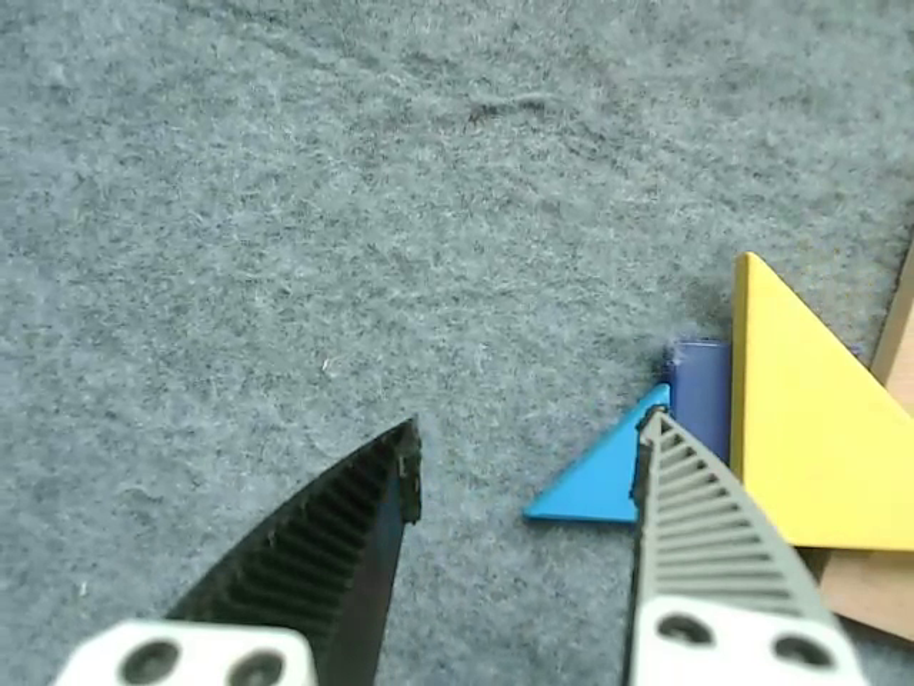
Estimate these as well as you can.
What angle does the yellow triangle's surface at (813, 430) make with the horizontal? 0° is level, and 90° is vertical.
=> 1°
